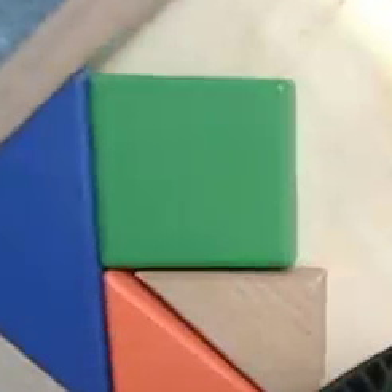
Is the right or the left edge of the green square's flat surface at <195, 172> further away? Left.
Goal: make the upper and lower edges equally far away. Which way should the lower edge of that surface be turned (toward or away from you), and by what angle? Turn it toward me by 8 deg.
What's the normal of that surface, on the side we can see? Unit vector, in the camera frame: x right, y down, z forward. (-0.28, 0.16, -0.95)
